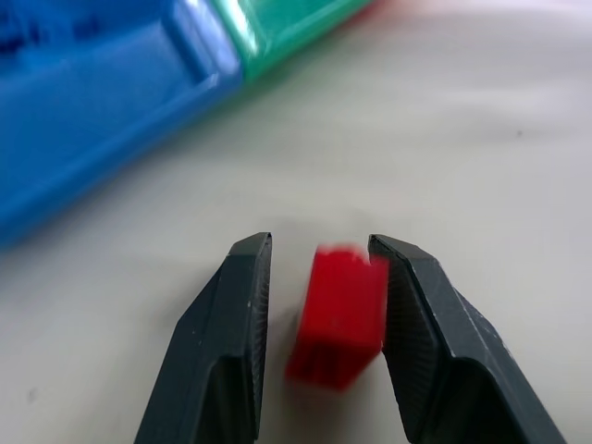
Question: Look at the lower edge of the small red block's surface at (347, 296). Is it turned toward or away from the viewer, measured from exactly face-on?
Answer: toward the viewer

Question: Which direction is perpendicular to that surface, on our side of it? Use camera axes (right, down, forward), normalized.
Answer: (-0.03, -0.58, -0.82)

